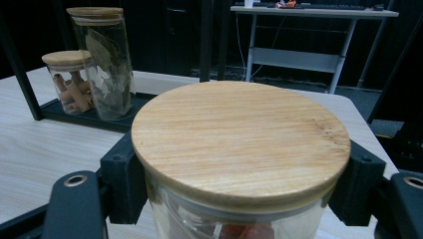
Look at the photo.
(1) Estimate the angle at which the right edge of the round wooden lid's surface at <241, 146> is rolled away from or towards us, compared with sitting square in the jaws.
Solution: 1 degree away
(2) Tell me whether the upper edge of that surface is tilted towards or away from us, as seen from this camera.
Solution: away
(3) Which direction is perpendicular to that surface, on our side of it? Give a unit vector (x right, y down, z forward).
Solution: [0.03, -0.84, -0.54]
